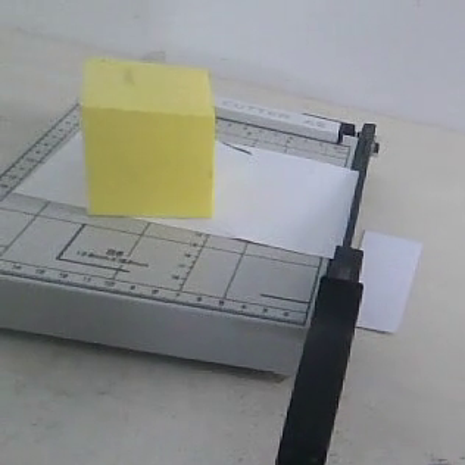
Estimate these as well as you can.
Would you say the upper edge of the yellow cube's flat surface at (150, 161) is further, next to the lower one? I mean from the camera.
No.
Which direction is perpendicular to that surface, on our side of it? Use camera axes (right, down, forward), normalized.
[0.11, 0.54, -0.83]
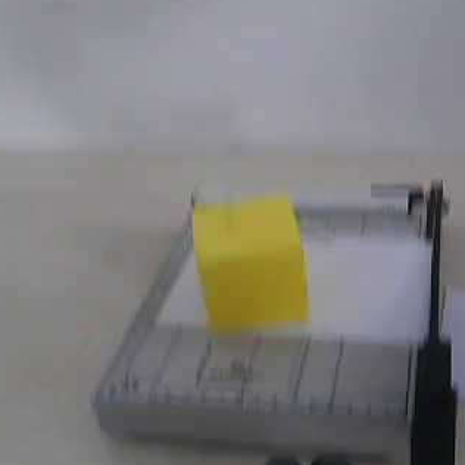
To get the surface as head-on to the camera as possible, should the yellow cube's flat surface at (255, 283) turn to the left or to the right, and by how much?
Turn it to the left by 10 degrees.
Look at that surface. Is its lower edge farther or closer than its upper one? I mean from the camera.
Farther.
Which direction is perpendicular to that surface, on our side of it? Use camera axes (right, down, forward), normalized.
[0.11, 0.57, -0.81]
